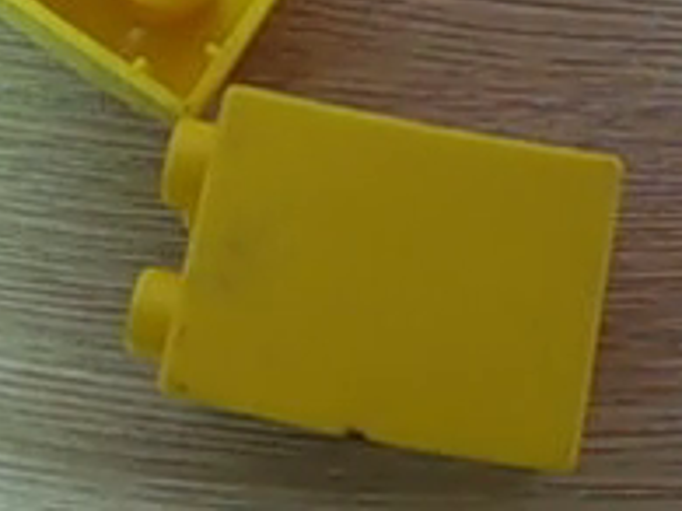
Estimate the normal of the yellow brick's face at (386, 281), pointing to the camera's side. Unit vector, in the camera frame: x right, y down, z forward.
[-0.02, -0.12, -0.99]
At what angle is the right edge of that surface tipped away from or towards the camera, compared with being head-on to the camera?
0 degrees
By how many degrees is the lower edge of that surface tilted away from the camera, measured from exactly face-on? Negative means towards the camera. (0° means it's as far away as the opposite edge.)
-6
